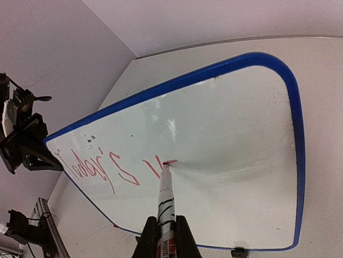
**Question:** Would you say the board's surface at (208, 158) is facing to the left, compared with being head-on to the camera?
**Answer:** yes

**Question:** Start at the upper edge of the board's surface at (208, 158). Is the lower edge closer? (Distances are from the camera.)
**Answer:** no

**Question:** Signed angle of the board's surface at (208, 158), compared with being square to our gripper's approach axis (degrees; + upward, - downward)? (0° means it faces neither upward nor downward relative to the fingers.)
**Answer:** -11

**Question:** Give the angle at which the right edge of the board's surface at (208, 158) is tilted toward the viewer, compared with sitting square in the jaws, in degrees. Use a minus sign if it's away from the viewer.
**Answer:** 24

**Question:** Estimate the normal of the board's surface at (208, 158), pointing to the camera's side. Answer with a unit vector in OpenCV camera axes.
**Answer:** (-0.38, 0.56, -0.74)

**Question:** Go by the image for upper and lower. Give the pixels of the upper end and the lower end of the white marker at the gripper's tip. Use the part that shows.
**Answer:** (166, 160) and (166, 257)

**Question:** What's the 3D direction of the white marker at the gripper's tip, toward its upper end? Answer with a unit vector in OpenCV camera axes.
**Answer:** (-0.02, -0.31, 0.95)

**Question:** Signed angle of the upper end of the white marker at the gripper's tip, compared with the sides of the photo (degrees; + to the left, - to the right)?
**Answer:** 0

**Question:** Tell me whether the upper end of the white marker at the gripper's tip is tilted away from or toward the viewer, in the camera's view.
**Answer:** away

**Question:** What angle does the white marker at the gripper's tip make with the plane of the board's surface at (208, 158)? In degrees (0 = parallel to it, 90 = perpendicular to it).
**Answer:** 60°

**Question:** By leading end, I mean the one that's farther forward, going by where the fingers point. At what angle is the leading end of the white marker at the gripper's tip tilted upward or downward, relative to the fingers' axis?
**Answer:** 8° down

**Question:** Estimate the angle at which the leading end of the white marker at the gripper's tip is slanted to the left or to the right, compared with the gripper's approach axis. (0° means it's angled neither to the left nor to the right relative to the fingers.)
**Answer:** 0°

